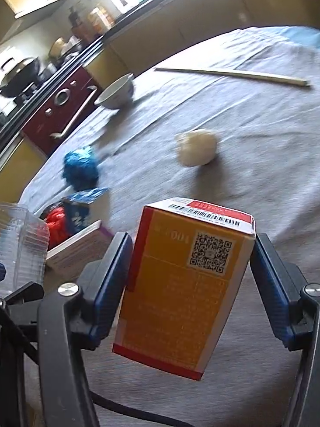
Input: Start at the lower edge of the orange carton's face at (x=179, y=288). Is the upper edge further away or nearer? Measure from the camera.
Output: nearer
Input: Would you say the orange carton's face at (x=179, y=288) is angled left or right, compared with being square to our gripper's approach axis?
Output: left
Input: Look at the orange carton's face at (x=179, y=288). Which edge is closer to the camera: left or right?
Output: the right edge
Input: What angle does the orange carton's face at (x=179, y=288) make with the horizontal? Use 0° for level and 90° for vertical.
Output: 48°
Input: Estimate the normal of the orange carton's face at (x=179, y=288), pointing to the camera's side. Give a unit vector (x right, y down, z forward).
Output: [-0.26, 0.11, -0.96]
